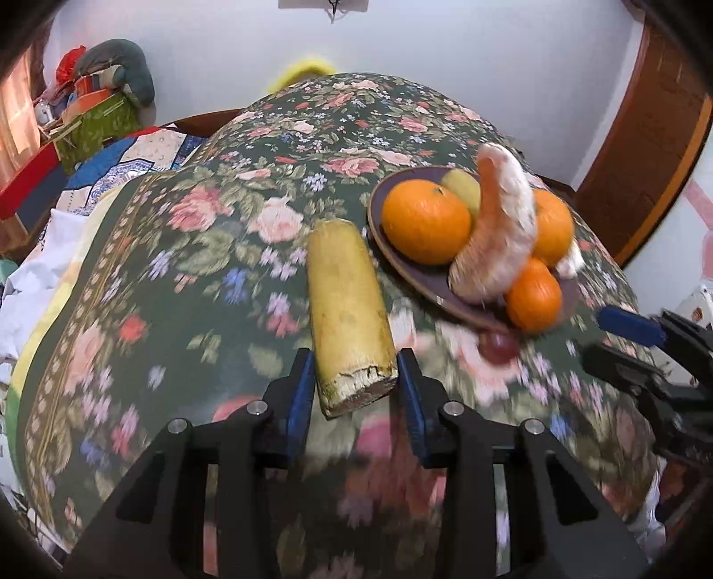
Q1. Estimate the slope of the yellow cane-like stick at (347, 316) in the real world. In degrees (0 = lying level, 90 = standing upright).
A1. 2 deg

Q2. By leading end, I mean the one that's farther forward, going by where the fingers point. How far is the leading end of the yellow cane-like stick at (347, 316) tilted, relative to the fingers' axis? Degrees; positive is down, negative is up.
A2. -35

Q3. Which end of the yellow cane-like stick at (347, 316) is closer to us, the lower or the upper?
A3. Lower

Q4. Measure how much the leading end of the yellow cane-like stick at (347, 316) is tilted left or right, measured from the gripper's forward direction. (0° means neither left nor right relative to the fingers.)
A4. 12 deg left

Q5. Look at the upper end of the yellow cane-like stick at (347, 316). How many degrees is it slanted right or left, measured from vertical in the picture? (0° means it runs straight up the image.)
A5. 11 deg left

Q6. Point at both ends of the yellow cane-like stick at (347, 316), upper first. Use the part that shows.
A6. (330, 218) and (366, 414)

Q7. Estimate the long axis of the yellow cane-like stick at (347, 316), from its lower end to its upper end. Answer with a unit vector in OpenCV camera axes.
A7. (-0.17, -0.76, 0.62)

